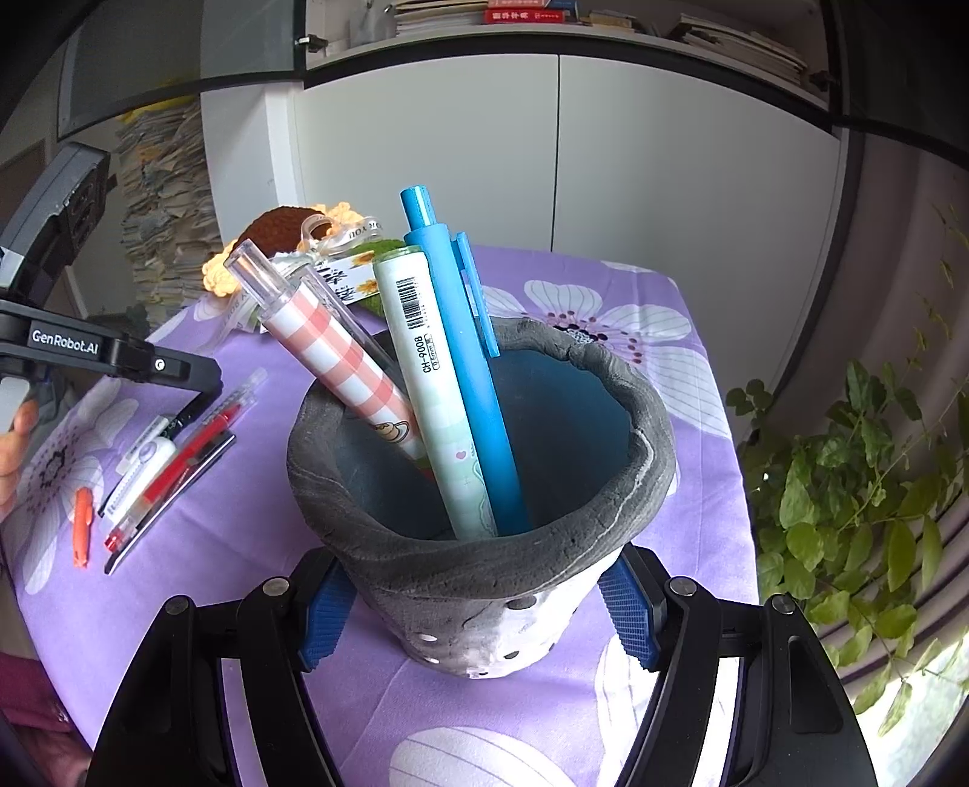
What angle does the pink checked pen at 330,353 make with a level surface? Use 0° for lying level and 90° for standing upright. 63°
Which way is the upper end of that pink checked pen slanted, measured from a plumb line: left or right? left
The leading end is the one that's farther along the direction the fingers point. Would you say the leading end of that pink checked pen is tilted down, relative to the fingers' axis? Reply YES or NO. YES
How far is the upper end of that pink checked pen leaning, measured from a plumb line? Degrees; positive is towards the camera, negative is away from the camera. -5
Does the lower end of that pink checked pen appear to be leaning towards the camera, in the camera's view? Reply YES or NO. NO
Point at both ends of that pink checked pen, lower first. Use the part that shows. 432,455 and 236,248
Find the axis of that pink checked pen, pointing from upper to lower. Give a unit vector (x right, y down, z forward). x=0.44, y=0.62, z=0.65
